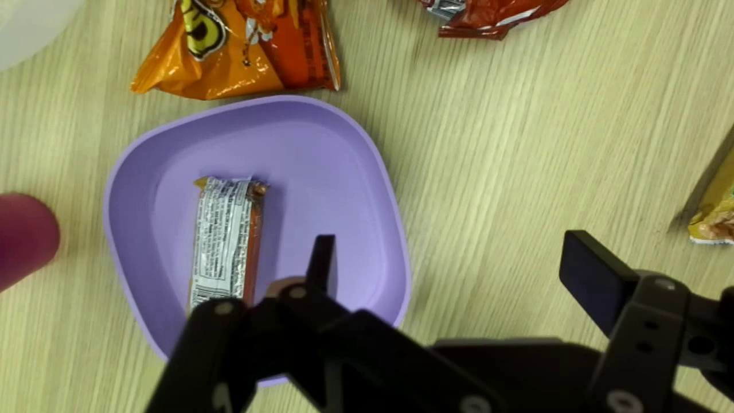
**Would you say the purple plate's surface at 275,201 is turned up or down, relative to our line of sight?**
Down

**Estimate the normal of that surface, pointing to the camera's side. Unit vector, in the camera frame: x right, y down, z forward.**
[0.00, 0.20, -0.98]

